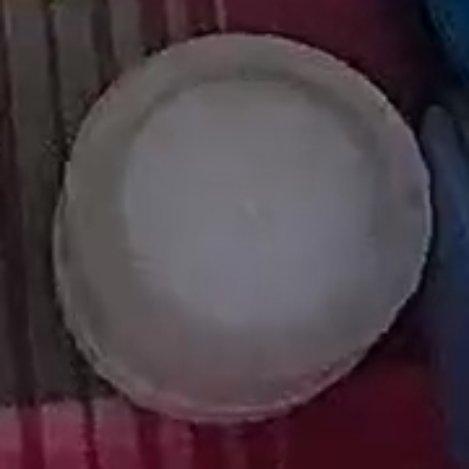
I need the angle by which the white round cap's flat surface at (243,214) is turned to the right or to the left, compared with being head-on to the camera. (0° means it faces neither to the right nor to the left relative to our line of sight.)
right by 5°
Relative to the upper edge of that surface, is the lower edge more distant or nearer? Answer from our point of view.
nearer
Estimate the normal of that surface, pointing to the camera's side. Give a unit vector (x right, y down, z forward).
[0.08, -0.20, -0.98]
